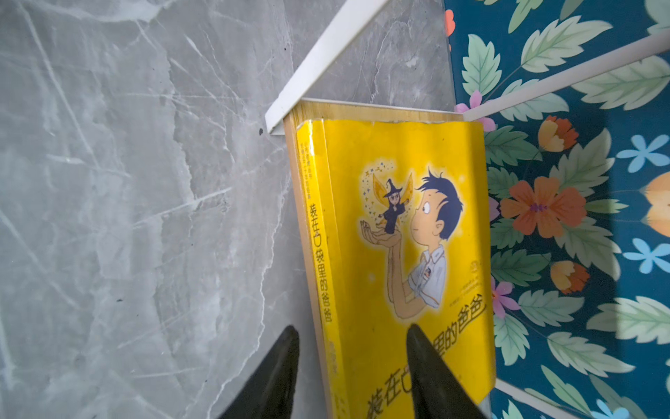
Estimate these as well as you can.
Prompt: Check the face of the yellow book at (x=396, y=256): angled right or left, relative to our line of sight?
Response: Right

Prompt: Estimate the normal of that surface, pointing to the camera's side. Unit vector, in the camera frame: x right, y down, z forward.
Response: x=0.47, y=0.02, z=-0.88

